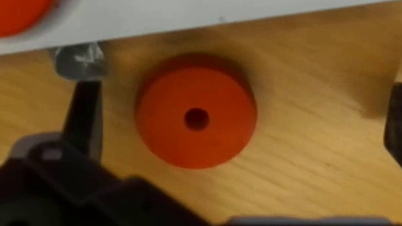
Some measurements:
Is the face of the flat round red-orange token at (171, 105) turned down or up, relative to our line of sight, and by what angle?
down by 29 deg

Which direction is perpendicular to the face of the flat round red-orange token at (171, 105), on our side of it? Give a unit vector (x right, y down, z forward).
x=0.03, y=0.49, z=-0.87

